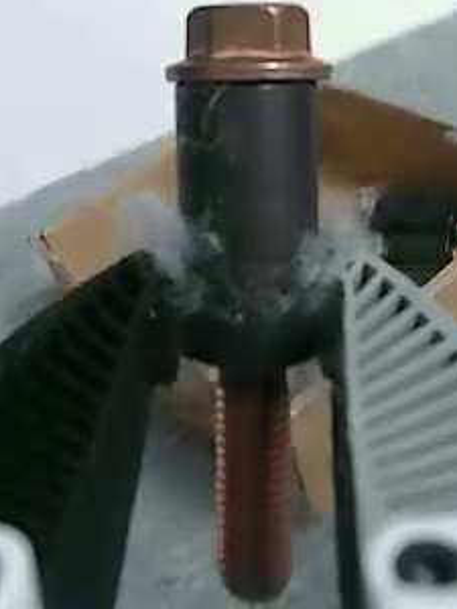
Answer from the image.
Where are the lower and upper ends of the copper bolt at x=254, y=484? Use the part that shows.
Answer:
x=258, y=601 and x=251, y=377
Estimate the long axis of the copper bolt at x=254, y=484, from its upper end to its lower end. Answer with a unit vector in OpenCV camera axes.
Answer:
[0.03, 0.93, 0.36]
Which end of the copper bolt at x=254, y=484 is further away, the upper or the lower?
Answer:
the lower end
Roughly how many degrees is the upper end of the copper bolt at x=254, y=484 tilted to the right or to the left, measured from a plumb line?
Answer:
15° to the right
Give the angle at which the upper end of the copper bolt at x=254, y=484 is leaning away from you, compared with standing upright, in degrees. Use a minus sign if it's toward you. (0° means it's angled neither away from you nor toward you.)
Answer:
17
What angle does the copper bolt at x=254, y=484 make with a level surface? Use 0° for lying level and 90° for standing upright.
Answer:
68°
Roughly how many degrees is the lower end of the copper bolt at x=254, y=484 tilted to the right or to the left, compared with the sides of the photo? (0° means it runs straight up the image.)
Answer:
2° to the right
